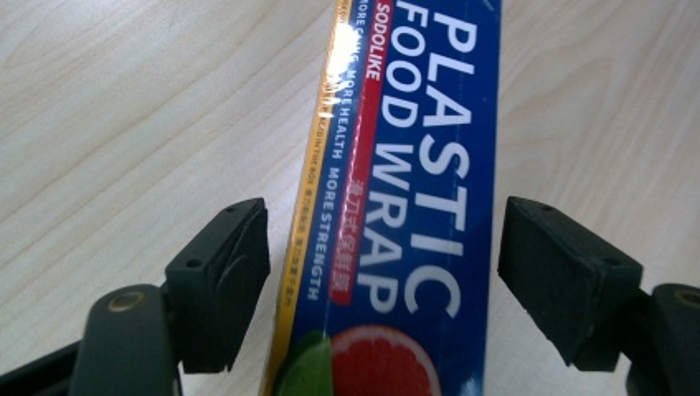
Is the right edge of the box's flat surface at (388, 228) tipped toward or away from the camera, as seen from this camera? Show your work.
Normal (right, down, forward): (0.13, -0.23, -0.96)
Result: Away

